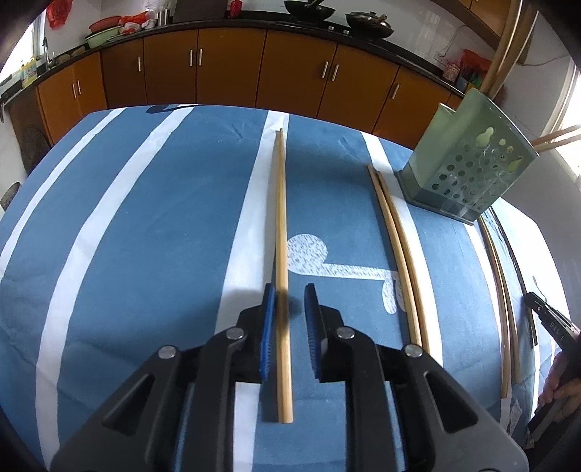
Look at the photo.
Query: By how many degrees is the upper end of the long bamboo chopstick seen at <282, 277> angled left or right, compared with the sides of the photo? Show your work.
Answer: Ends: upper <280, 129>; lower <285, 423>
Result: Left by 1°
